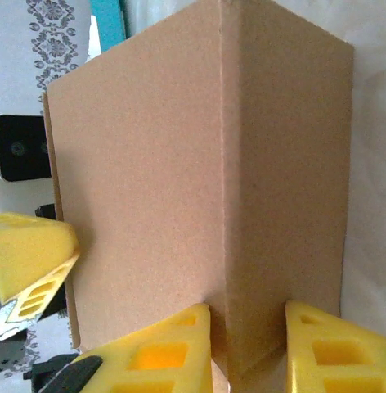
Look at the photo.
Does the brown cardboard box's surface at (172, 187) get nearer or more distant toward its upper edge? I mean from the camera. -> Nearer.
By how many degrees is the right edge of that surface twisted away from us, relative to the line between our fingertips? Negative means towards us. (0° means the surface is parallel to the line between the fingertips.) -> -45
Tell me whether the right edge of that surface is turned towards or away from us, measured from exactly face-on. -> Towards.
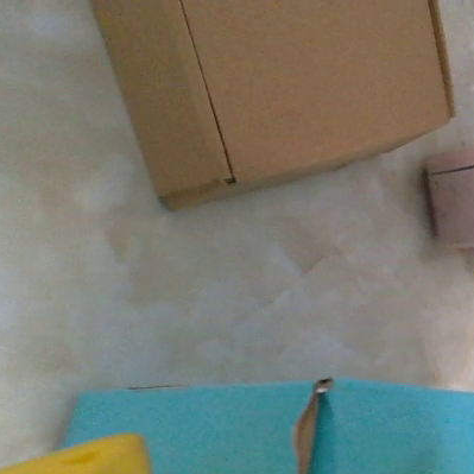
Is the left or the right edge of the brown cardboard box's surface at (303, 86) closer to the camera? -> Left.
